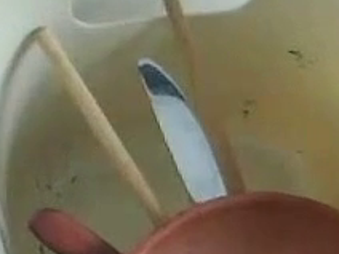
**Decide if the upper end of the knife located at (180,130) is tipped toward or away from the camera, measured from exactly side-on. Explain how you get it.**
Ends: upper (148,57); lower (212,200)
Axis, lower to upper (right, down, forward): (-0.35, -0.81, 0.47)
Result: Away from the camera.

